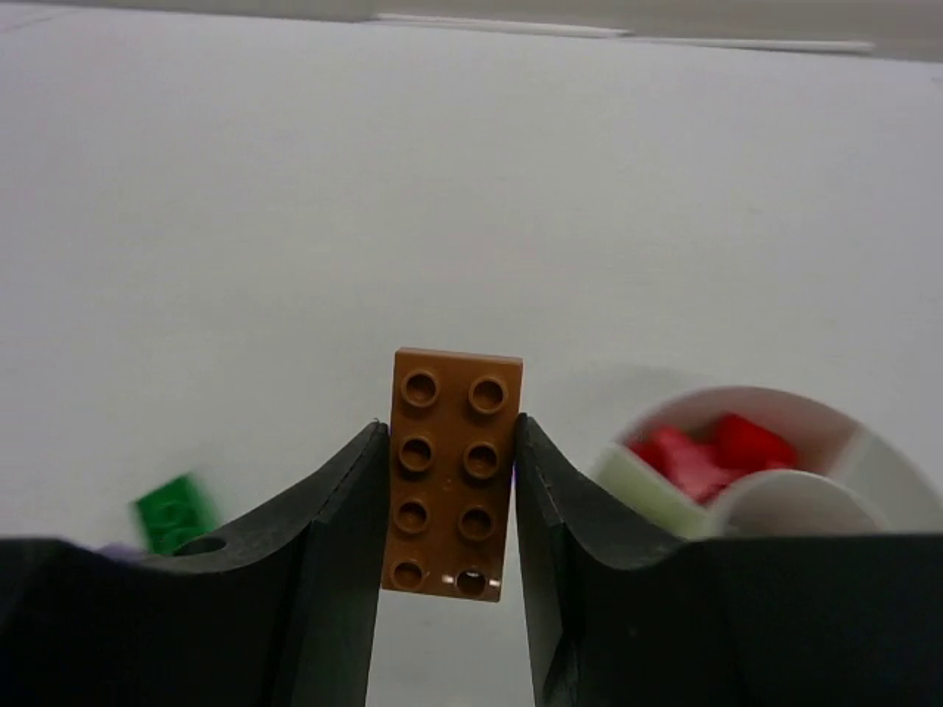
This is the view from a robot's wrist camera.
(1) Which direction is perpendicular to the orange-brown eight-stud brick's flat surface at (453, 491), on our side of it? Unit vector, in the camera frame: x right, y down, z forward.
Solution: x=0.01, y=0.08, z=-1.00
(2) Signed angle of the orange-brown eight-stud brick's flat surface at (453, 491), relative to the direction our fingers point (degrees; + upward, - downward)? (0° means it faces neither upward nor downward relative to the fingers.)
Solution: 45
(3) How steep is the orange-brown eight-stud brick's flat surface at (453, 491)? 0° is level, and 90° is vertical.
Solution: 31 deg
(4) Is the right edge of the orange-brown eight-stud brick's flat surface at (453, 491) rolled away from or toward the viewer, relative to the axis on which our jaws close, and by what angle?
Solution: away by 1 deg
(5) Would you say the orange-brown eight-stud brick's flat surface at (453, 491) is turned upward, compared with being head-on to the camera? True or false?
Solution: false
